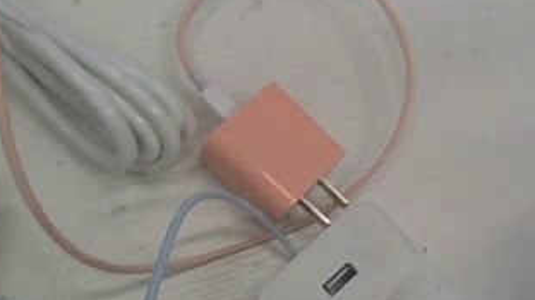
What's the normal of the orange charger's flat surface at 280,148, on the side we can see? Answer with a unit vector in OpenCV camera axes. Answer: x=0.20, y=-0.37, z=-0.91
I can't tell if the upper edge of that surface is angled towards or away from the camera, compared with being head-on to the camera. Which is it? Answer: away
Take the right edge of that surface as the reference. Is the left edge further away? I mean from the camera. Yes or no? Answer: no
